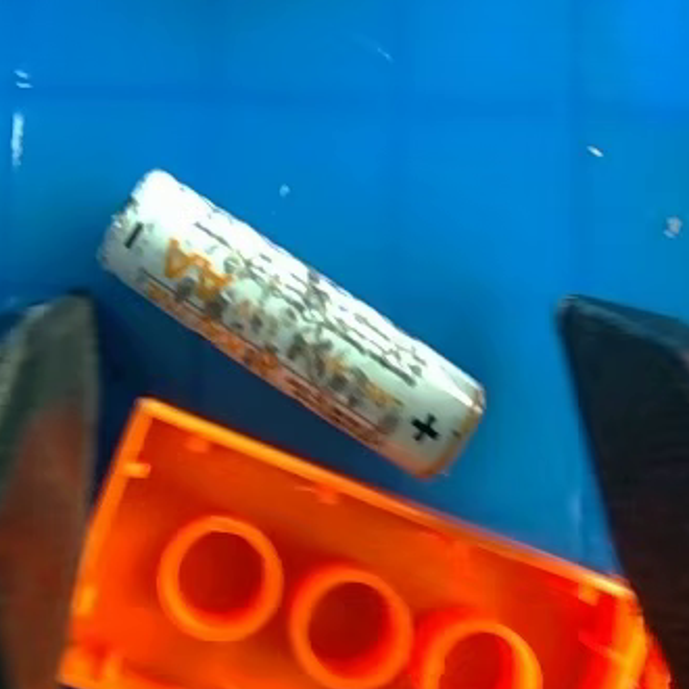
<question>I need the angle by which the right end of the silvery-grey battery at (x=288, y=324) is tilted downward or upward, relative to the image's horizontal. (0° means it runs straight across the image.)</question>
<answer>down by 35°</answer>
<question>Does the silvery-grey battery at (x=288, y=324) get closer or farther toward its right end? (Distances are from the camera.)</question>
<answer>farther</answer>
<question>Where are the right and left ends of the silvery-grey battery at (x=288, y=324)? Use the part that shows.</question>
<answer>(x=463, y=445) and (x=121, y=209)</answer>
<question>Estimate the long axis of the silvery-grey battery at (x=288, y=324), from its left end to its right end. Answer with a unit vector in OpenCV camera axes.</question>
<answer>x=0.80, y=0.56, z=0.21</answer>
